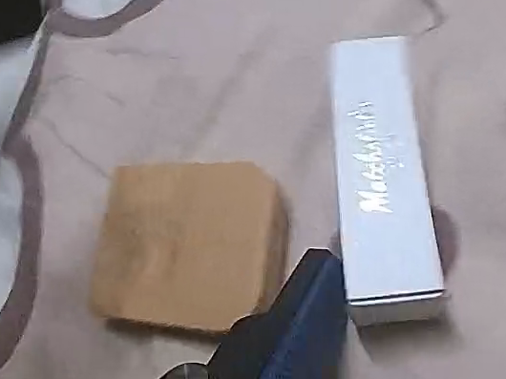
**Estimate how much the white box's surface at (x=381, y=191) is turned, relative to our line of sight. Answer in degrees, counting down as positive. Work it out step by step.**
Normal (right, down, forward): [-0.35, -0.43, -0.83]
Result: -26

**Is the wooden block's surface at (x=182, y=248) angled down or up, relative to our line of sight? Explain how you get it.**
Normal (right, down, forward): [-0.44, -0.39, -0.81]
Result: up

